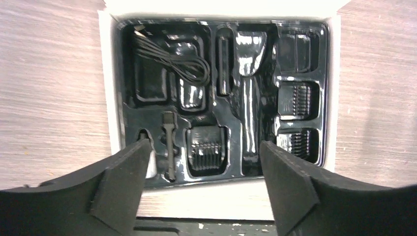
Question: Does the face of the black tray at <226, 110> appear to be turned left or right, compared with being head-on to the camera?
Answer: right

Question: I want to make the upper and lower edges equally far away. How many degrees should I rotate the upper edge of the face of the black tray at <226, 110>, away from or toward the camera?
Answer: turn it 5 deg away from the camera

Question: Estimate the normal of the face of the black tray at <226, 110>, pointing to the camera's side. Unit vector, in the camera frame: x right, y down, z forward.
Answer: (0.16, 0.12, -0.98)

